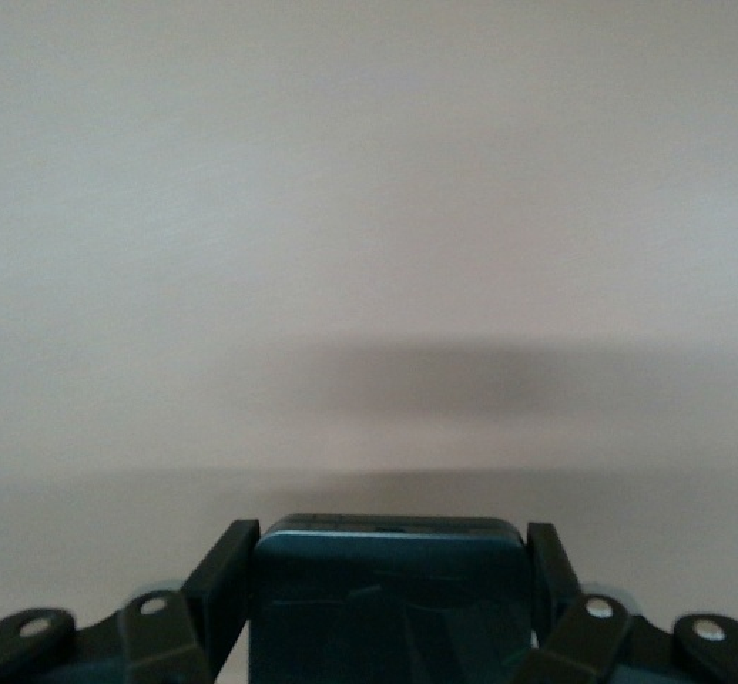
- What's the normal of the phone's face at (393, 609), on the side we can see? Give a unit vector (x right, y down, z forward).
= x=-0.10, y=0.03, z=-0.99
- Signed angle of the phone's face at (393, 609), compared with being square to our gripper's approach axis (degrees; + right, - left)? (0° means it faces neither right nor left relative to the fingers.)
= 1
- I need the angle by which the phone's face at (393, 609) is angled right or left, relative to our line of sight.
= 3° left
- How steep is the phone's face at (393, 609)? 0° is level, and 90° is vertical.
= 7°
